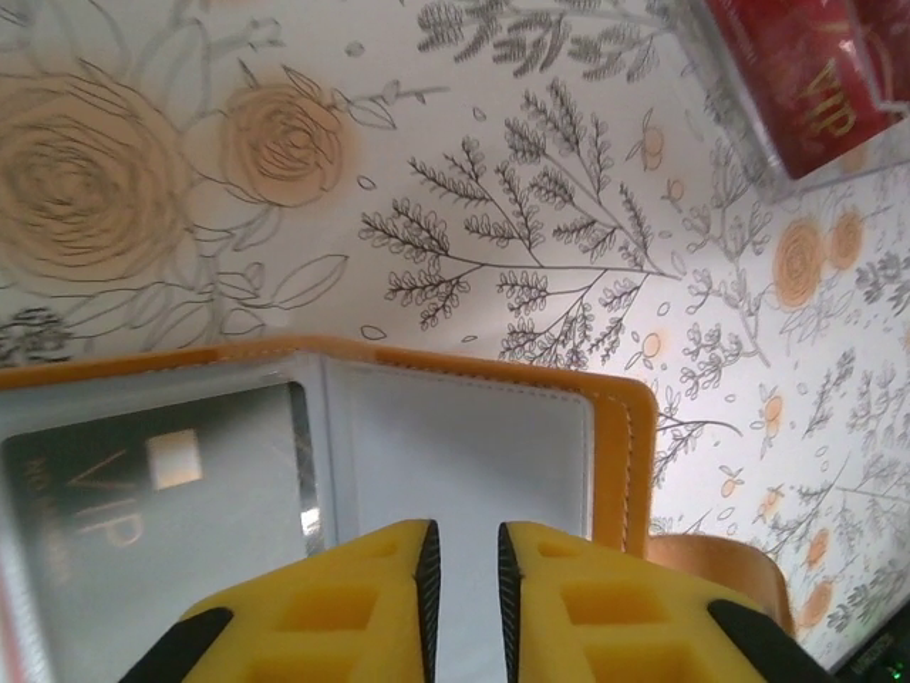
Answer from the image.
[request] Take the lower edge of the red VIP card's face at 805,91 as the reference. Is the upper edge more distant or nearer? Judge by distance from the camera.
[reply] Nearer.
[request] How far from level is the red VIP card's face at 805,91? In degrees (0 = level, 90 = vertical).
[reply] 46 degrees.
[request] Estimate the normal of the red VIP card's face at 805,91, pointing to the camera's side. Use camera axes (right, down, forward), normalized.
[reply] x=-0.05, y=0.69, z=-0.72
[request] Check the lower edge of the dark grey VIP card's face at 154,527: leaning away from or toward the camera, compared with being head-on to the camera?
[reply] Away.
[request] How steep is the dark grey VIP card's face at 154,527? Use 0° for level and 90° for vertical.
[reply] 7 degrees.
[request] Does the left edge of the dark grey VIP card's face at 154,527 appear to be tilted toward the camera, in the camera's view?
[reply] Yes.
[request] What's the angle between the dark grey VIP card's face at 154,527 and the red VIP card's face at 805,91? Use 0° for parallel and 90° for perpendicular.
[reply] 52 degrees.
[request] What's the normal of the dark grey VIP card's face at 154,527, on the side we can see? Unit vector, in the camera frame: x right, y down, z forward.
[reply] x=0.62, y=0.13, z=-0.78
